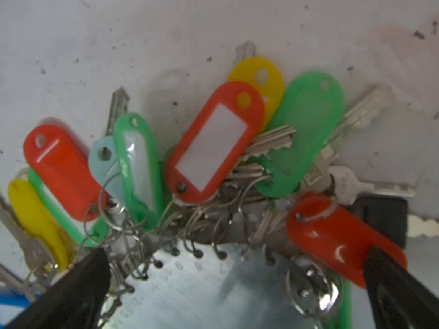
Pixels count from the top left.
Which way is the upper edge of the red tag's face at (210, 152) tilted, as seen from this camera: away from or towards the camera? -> Towards
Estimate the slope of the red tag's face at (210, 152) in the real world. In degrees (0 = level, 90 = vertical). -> 6 degrees
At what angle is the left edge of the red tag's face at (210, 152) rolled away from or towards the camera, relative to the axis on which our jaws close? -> 9 degrees away
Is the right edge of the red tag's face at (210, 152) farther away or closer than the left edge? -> Closer
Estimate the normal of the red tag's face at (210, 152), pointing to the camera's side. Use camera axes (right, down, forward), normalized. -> [-0.21, 0.21, -0.96]
